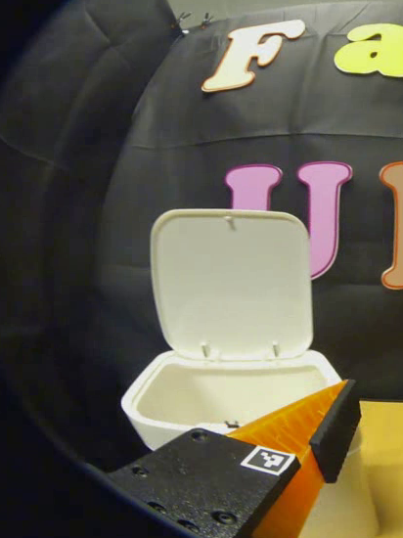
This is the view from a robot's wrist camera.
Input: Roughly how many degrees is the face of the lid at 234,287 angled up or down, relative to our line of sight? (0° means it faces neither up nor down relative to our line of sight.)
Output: Down by 15°
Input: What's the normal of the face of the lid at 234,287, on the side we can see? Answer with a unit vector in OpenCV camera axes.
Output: x=-0.18, y=0.19, z=-0.96
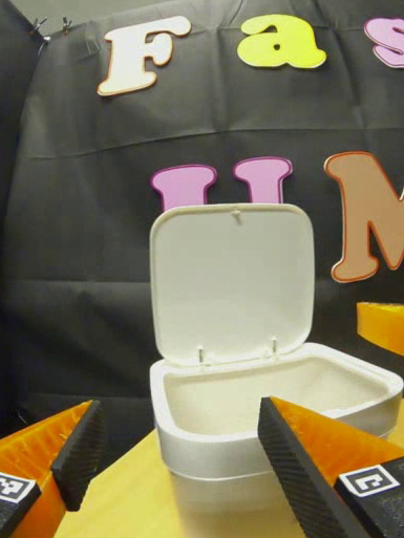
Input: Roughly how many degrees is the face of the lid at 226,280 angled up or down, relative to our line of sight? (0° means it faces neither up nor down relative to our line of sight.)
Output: Down by 12°
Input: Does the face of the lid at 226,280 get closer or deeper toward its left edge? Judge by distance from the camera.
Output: Closer
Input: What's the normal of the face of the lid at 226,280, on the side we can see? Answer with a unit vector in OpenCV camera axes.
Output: x=0.23, y=0.16, z=-0.96
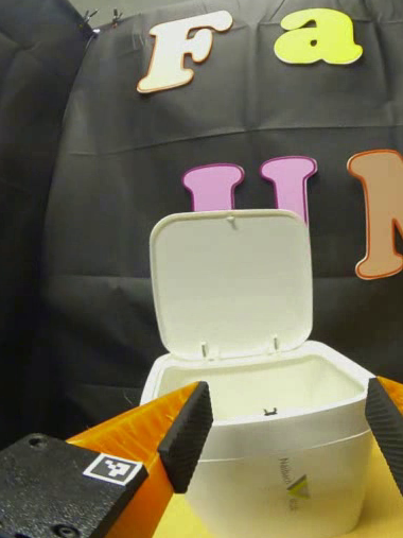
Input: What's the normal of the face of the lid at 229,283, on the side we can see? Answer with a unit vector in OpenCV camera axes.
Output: x=0.05, y=0.19, z=-0.98
